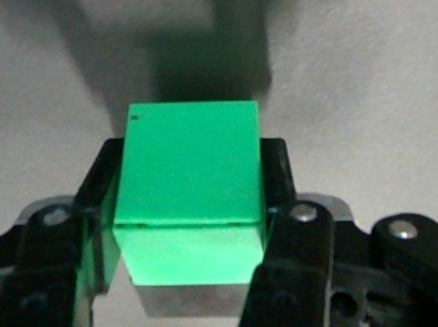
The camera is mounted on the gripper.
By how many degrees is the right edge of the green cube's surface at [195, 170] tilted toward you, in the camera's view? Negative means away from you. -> 5
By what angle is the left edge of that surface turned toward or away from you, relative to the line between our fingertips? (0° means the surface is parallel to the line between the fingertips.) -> Away from me by 1 degree.
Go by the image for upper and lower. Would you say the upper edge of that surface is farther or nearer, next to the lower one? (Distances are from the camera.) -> Farther.
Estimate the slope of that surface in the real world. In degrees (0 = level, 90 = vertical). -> 88 degrees.
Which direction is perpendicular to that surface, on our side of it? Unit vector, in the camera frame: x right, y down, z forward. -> (-0.05, -0.49, -0.87)
